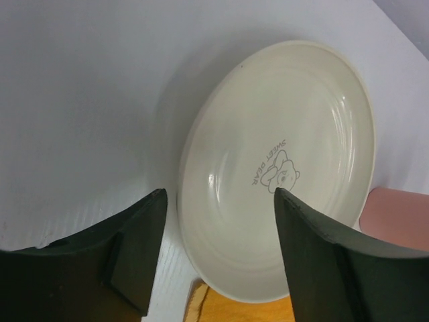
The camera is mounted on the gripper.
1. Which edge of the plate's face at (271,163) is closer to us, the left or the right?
The left edge
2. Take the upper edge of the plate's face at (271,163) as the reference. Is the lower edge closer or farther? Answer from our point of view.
Farther
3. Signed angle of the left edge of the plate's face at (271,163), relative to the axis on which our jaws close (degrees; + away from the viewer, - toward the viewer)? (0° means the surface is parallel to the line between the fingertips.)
-31
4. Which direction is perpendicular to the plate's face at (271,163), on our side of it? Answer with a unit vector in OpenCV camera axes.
(0.48, 0.19, -0.86)
